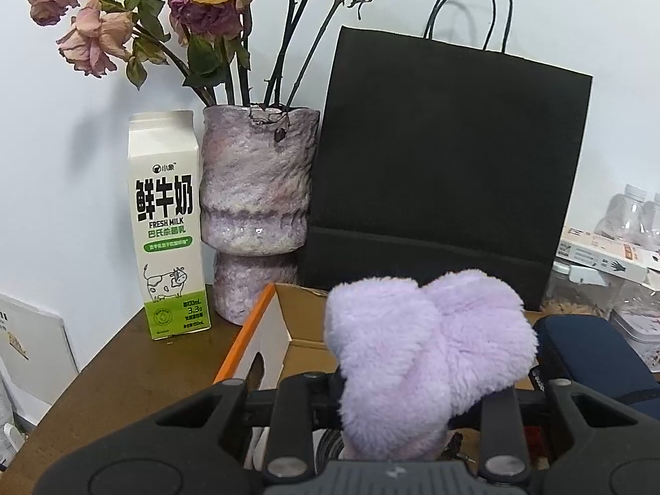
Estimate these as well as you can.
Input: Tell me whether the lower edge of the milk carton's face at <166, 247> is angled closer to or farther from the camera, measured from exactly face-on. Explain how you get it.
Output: Normal (right, down, forward): [0.49, 0.33, -0.81]
Result: farther
